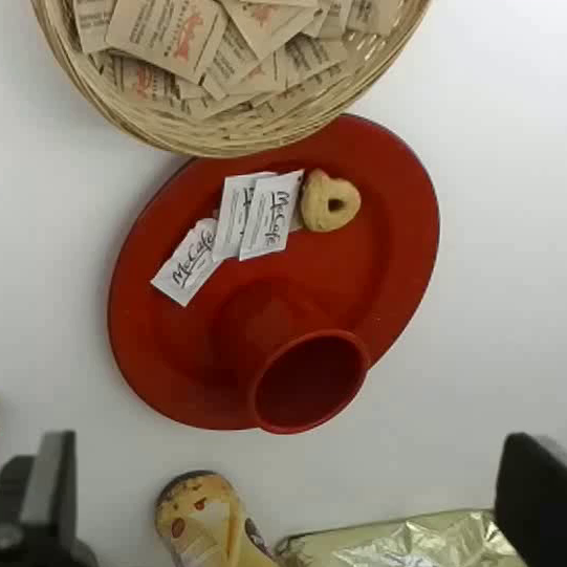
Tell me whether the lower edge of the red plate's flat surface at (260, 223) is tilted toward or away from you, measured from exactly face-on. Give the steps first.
Normal (right, down, forward): (0.45, 0.45, -0.77)
Result: Away.
